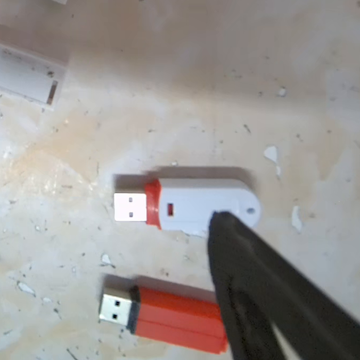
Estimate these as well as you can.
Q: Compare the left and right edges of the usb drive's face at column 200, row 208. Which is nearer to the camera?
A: the left edge
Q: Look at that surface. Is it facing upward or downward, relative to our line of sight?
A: downward
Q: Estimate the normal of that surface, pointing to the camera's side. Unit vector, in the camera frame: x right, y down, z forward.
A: [0.24, 0.46, -0.86]
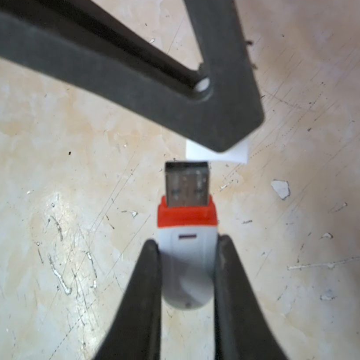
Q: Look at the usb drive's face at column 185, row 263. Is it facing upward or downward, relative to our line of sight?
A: downward
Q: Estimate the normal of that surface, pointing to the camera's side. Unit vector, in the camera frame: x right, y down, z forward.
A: [0.04, 0.53, -0.85]
